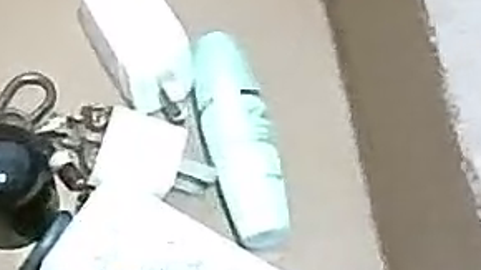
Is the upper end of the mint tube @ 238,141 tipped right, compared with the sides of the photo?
No.
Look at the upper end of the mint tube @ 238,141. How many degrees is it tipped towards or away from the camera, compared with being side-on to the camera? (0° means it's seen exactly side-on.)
26 degrees away from the camera.
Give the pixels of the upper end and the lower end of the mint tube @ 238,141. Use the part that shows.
207,32 and 268,250
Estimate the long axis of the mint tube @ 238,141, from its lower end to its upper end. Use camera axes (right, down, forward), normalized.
[-0.25, -0.87, 0.44]
